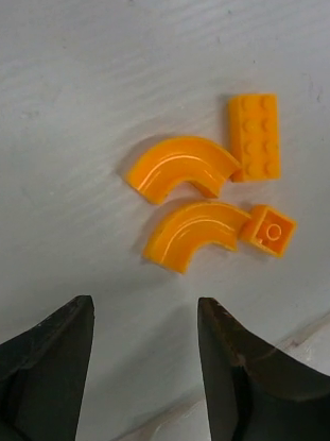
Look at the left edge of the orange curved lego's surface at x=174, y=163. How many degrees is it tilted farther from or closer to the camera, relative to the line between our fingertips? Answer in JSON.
{"direction": "closer", "degrees": 14}
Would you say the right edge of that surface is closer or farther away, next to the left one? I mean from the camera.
farther away
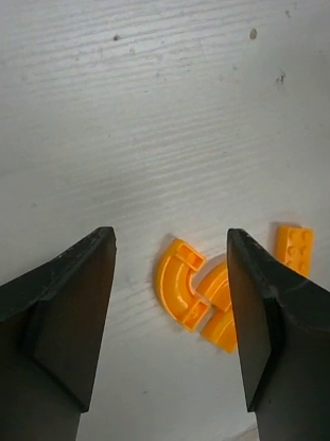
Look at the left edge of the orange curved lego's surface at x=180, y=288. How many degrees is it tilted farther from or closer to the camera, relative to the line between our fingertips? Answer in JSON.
{"direction": "closer", "degrees": 25}
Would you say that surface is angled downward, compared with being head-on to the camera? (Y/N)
Y
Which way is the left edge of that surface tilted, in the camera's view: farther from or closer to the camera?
closer
